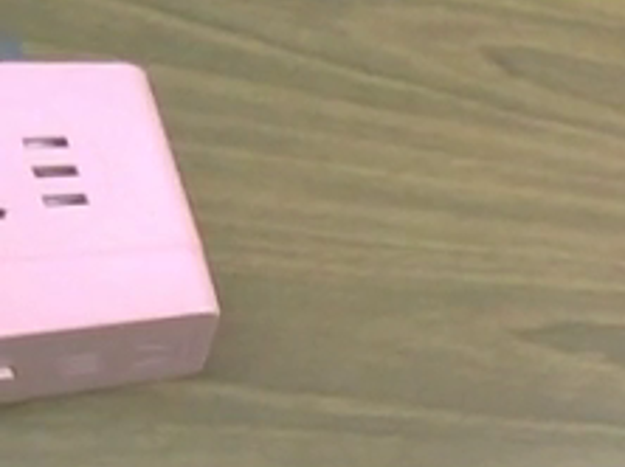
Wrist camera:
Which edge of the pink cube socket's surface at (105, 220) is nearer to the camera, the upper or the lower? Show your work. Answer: Normal (right, down, forward): [0.17, -0.34, -0.93]
Result: The lower edge
